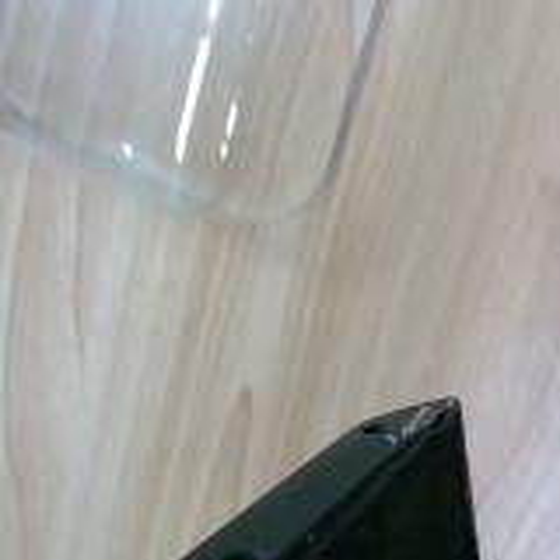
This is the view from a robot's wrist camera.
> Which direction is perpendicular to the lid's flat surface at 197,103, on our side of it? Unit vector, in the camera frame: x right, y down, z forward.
(-0.64, 0.00, -0.77)
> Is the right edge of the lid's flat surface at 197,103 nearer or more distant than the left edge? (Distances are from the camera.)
Nearer.
